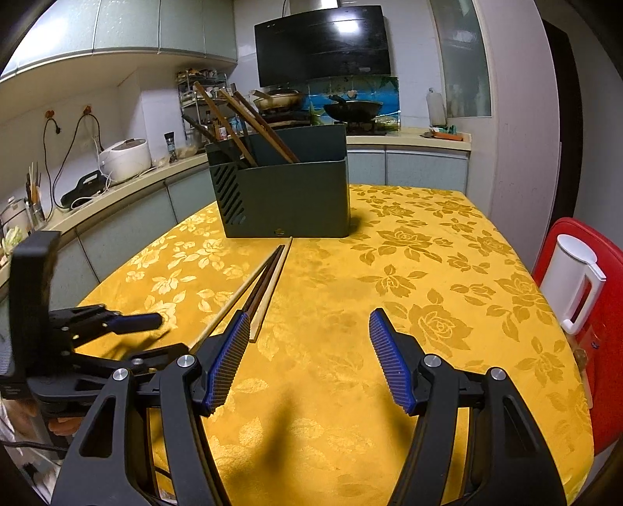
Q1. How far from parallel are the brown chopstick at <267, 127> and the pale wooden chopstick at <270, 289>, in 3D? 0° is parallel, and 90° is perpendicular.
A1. 86 deg

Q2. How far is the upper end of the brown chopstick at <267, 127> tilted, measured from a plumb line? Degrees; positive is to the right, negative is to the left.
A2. -32

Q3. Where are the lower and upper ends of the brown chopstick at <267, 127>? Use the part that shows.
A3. <298, 163> and <234, 92>

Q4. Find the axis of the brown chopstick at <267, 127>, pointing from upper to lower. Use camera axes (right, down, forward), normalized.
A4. x=0.62, y=0.68, z=0.39

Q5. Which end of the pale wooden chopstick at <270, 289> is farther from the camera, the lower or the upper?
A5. upper

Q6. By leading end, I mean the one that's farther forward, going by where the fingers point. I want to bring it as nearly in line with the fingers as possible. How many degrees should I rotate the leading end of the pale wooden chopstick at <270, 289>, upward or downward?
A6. turn it 16 deg down

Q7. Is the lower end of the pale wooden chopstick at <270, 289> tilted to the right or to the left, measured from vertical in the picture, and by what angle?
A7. 22 deg left

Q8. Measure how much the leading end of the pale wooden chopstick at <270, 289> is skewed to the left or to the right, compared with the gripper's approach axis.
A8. 7 deg right

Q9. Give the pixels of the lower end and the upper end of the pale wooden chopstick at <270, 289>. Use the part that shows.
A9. <249, 341> and <291, 237>

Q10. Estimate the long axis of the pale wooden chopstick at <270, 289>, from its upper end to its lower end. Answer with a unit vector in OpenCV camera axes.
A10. x=-0.11, y=0.50, z=-0.86

